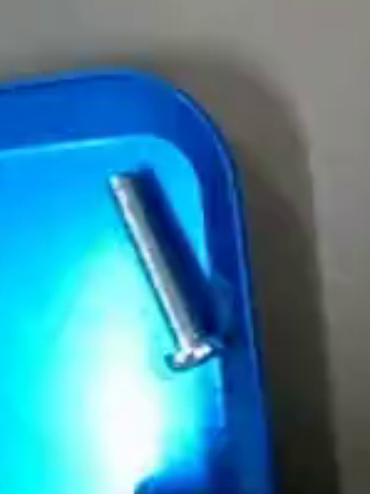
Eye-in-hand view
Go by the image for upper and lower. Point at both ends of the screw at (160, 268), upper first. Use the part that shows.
(121, 172) and (200, 363)
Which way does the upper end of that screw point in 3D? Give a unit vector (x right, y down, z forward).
[-0.38, -0.92, 0.12]
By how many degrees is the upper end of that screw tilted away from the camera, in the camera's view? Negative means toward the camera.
6
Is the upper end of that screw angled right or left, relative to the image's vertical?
left
